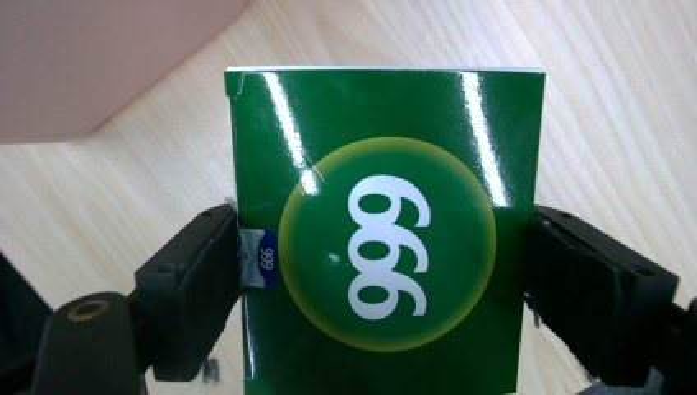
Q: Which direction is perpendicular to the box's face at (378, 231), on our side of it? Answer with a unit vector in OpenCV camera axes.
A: (-0.02, 0.17, -0.98)
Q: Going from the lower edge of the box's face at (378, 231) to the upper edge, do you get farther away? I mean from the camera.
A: nope
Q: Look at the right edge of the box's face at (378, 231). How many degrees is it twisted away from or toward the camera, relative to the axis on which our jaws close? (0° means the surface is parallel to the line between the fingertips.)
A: toward the camera by 2°
